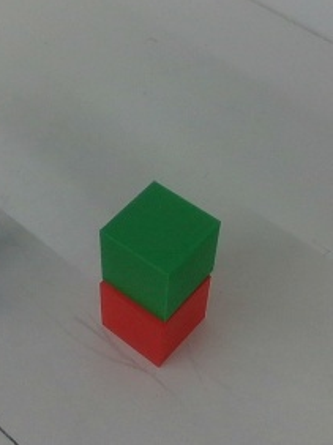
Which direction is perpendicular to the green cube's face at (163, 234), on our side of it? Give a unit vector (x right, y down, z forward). (0.02, -0.59, -0.81)
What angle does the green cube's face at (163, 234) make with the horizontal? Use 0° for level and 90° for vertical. 1°
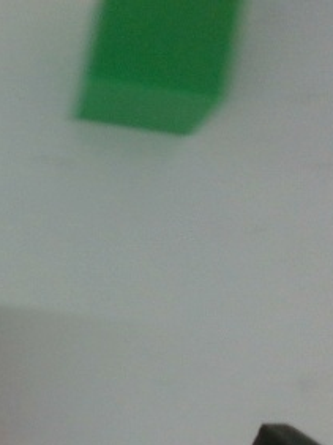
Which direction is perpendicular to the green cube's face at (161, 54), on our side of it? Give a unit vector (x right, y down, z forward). (0.19, 0.04, -0.98)
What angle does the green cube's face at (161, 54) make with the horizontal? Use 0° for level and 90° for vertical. 9°
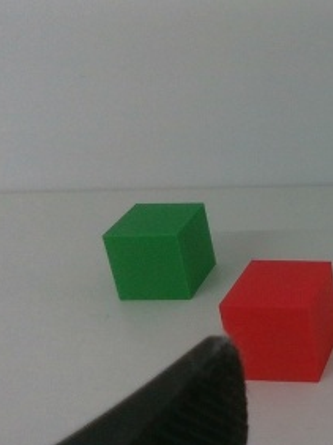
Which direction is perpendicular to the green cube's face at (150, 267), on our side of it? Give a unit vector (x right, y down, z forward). (-0.26, 0.44, -0.86)
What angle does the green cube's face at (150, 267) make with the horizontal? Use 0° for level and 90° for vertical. 89°
